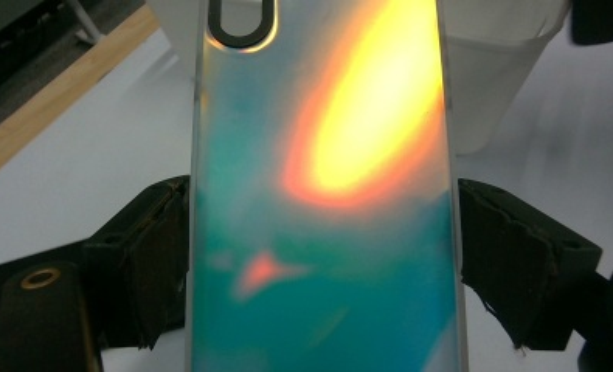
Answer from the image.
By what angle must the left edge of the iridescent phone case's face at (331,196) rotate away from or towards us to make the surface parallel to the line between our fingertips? Turn it away from us by 1°
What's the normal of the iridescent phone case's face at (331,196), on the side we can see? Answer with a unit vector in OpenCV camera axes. [0.07, -0.15, -0.99]
